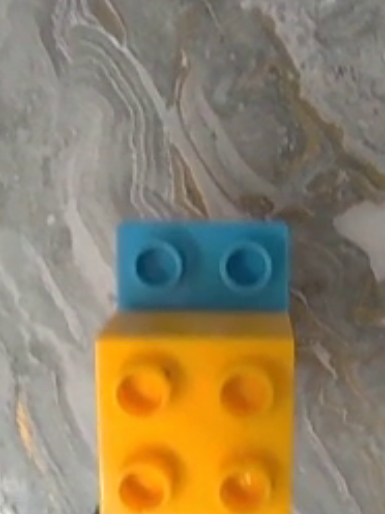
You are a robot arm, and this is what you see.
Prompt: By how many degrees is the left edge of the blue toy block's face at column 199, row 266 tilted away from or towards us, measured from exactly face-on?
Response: 4° away

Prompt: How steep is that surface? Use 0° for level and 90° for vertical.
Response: 7°

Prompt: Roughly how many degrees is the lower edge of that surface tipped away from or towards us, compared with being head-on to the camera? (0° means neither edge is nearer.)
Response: 3° towards

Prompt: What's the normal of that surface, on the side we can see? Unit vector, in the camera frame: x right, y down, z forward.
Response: x=-0.08, y=-0.06, z=-0.99

